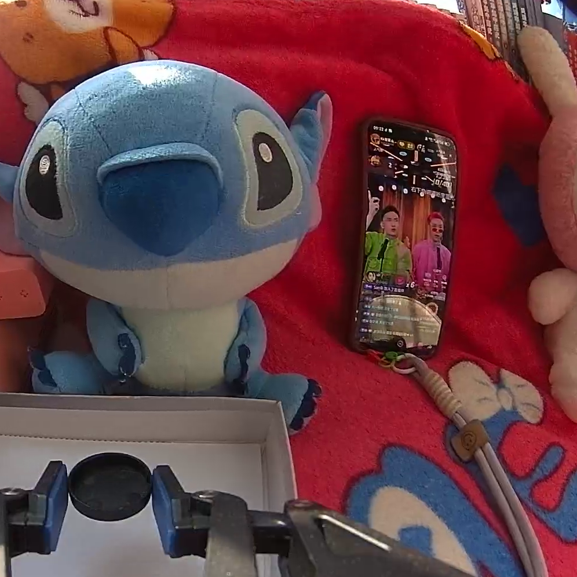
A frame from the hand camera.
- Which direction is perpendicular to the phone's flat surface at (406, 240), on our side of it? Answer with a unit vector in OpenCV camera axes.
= (0.13, 0.21, -0.97)
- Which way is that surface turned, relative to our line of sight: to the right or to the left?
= right
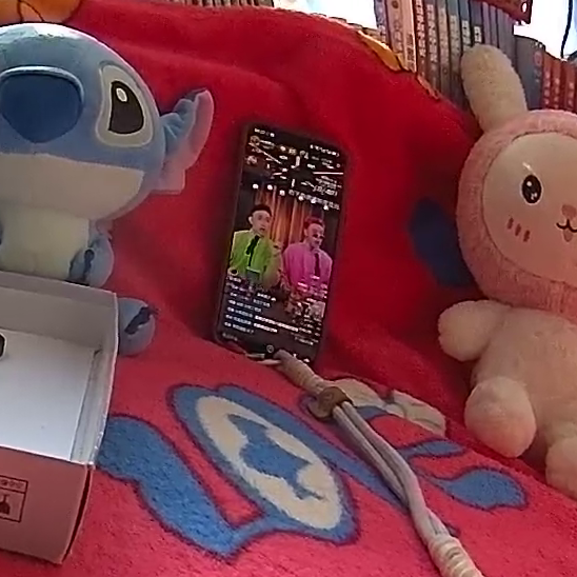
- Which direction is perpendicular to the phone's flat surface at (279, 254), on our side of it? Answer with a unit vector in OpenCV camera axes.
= (0.18, -0.16, -0.97)
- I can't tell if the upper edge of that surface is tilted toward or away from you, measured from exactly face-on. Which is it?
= away
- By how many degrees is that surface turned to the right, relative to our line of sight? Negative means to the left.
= 10
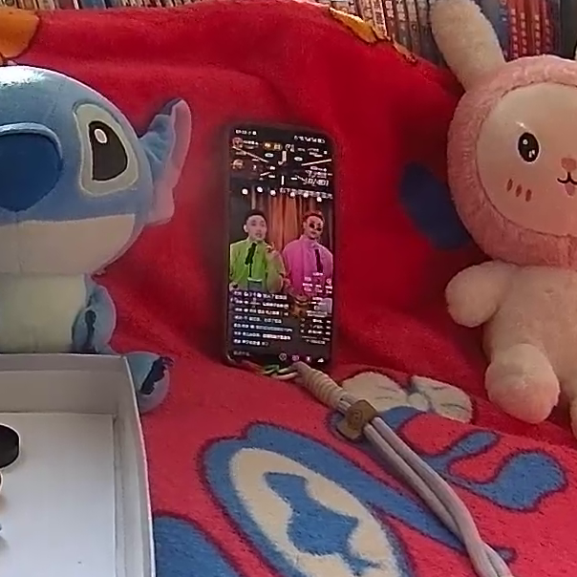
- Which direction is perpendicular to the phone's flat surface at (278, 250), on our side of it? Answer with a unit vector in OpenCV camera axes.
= (0.21, -0.06, -0.98)
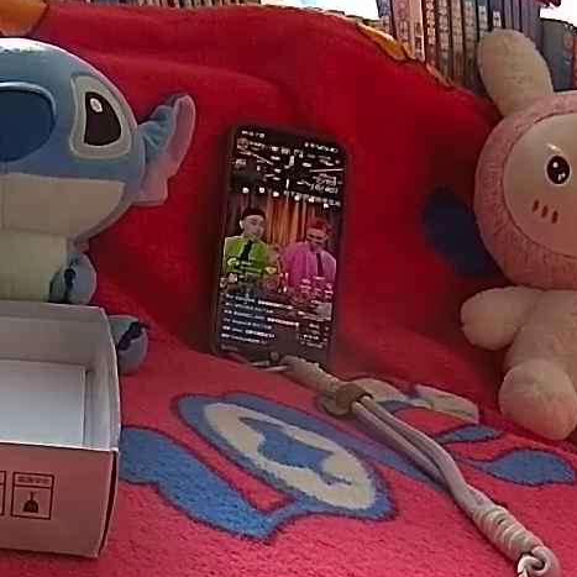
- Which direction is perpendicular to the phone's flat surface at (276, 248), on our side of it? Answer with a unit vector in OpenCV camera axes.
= (0.18, -0.20, -0.96)
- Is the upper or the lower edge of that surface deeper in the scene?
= upper
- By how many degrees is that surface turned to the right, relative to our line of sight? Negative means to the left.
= 10
